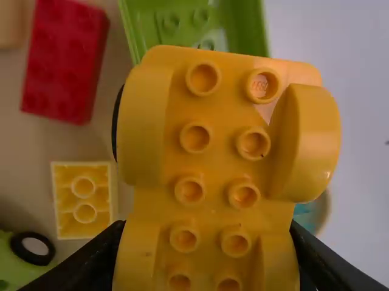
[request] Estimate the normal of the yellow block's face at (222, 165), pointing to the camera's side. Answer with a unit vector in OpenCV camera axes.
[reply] [-0.01, 0.19, -0.98]
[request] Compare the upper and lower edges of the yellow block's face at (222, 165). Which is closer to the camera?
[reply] the upper edge
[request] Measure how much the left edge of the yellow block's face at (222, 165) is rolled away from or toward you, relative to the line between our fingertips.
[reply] toward me by 1°
